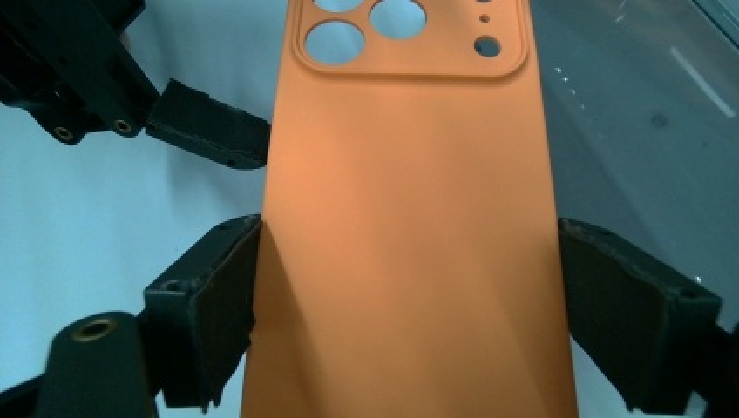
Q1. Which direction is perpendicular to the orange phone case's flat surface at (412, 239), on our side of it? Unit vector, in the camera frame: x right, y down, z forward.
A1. [-0.03, -0.25, -0.97]

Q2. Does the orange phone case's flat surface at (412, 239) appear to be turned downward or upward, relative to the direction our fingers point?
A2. upward

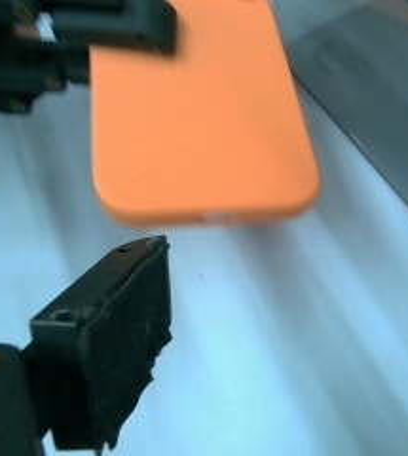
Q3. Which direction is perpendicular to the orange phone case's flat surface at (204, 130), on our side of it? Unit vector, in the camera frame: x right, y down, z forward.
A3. [-0.07, -0.38, -0.92]

